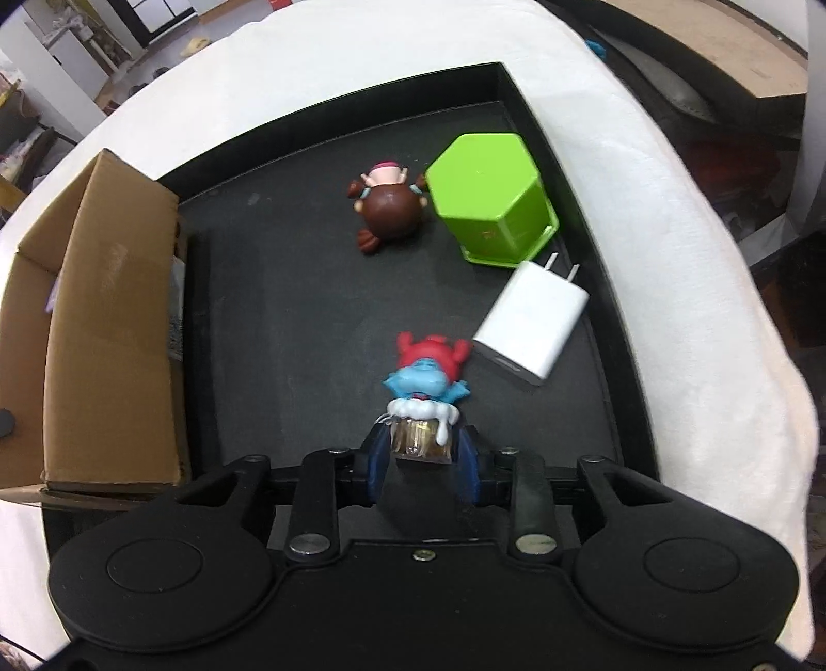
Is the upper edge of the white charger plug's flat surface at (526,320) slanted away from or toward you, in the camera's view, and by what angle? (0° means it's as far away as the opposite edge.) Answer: 20° away from me
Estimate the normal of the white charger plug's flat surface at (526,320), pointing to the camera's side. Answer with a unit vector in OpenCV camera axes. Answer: [-0.21, -0.31, -0.93]
